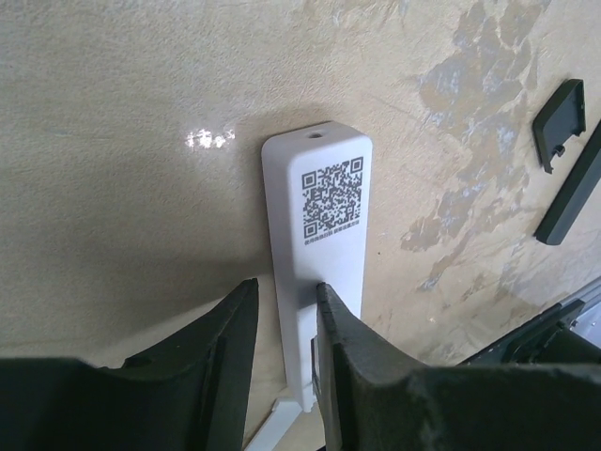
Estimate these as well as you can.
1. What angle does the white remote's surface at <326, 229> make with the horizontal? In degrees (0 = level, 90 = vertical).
0 degrees
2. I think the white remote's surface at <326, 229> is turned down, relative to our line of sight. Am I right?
Yes
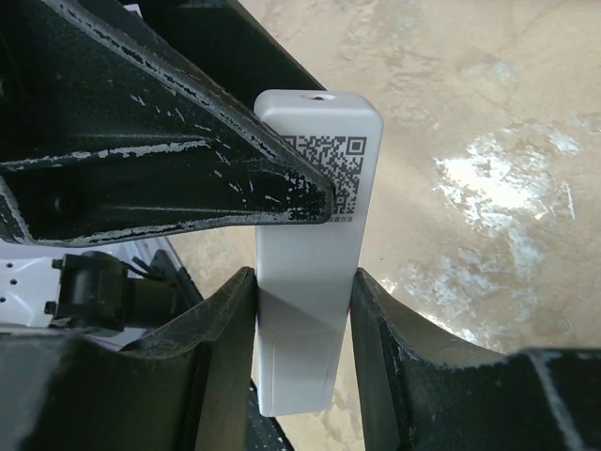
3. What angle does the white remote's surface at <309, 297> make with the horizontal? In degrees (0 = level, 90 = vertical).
66 degrees
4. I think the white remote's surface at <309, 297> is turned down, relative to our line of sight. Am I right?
Yes
